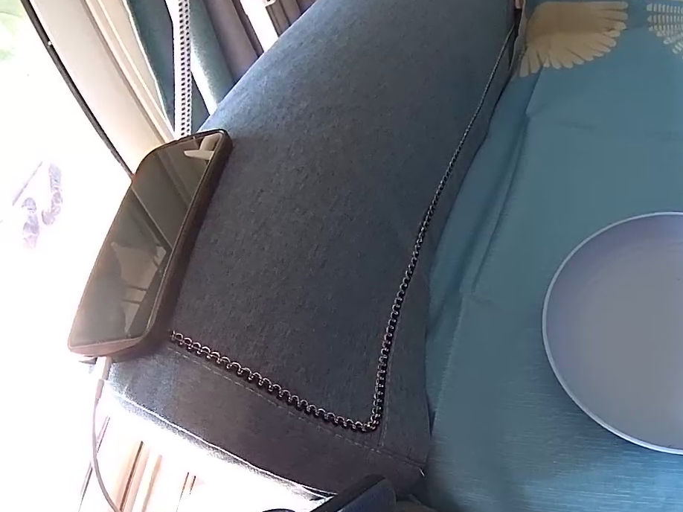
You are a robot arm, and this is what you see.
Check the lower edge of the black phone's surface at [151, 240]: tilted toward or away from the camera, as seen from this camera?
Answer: toward
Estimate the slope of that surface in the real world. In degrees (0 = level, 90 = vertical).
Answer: 6 degrees
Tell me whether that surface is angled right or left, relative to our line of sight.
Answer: left
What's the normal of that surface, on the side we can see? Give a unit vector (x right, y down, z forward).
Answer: [-0.30, -0.62, -0.72]
